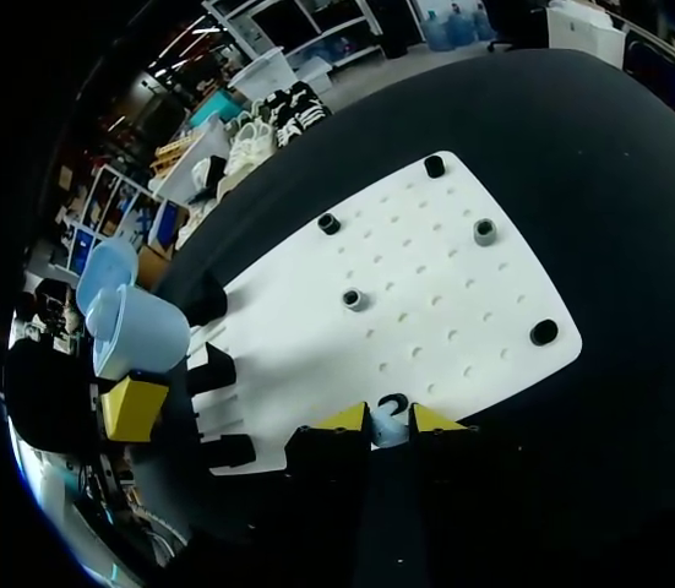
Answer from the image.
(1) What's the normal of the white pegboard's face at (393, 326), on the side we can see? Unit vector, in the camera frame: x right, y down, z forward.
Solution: [-0.50, -0.30, -0.81]
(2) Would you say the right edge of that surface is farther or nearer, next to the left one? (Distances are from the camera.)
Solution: nearer
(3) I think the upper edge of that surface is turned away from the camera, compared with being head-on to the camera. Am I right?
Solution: yes
